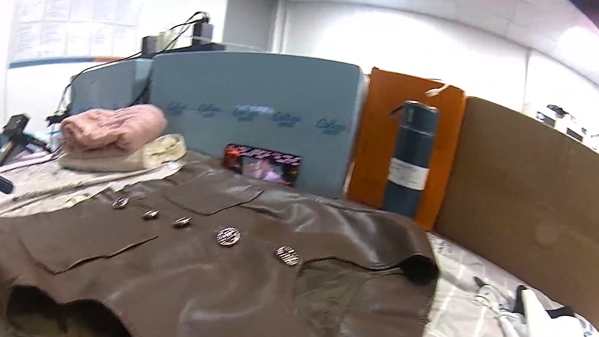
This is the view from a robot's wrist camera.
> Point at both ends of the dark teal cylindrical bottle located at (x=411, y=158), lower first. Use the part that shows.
(x=397, y=214) and (x=422, y=102)
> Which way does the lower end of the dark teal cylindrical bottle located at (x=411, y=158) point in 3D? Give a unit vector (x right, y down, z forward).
[-0.16, 0.97, 0.18]
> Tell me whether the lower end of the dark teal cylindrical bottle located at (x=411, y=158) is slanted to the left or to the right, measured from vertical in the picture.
to the left
